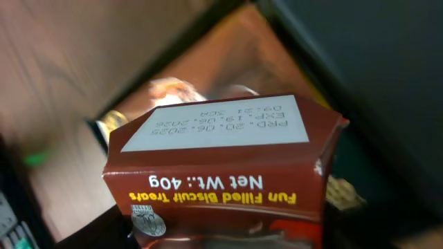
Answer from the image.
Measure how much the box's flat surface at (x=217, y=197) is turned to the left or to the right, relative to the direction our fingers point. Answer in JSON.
{"direction": "left", "degrees": 7}
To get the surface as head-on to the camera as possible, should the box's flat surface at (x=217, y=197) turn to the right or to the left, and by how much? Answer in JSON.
{"turn": "right", "degrees": 11}
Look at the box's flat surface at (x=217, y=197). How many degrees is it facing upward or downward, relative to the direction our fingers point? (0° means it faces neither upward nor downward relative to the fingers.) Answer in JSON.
{"direction": "none", "degrees": 0}
